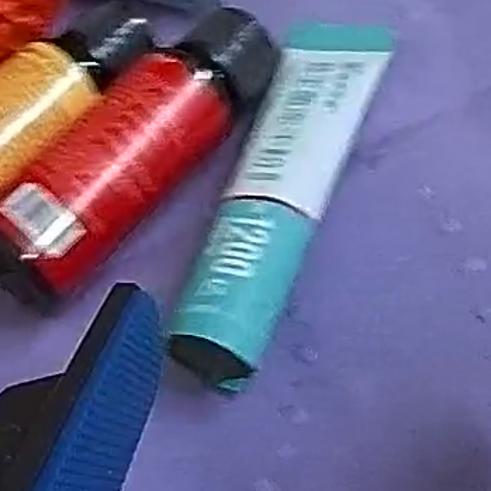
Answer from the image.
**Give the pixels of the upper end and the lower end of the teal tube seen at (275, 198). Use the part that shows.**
(352, 15) and (201, 381)

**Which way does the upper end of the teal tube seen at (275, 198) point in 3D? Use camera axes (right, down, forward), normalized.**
[0.32, -0.76, 0.56]

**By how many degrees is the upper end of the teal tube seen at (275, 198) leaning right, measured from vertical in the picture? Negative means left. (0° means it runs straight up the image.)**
22

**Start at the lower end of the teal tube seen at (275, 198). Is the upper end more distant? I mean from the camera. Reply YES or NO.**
YES

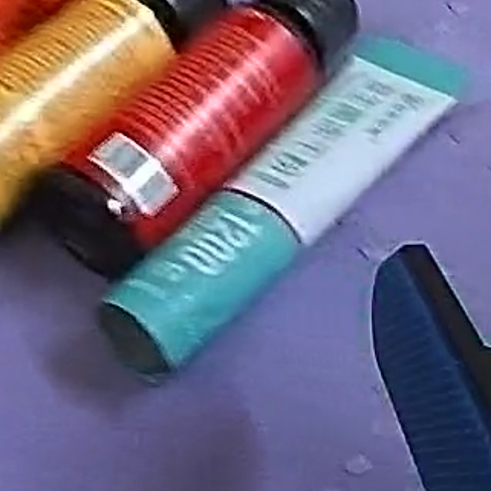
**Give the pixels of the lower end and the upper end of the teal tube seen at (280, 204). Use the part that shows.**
(122, 361) and (431, 42)

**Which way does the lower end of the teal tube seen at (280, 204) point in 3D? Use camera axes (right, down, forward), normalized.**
[-0.57, 0.59, -0.57]

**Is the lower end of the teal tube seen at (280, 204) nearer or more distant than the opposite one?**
nearer

